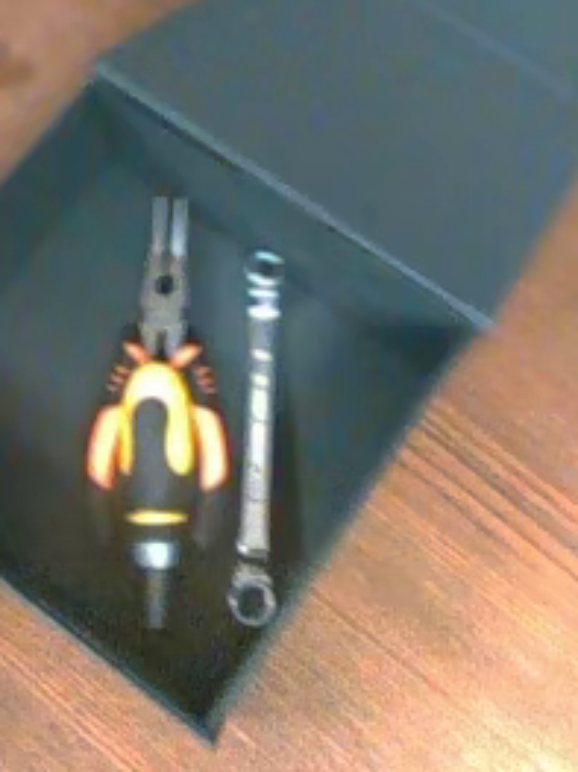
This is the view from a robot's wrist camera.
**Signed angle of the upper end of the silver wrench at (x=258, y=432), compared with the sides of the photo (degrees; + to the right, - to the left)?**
3

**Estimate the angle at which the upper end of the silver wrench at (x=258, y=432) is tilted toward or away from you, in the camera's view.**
11 degrees away from me

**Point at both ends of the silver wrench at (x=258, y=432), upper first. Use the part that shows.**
(x=266, y=251) and (x=250, y=626)

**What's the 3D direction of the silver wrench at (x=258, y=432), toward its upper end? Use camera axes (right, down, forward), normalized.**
[0.03, -0.97, 0.23]

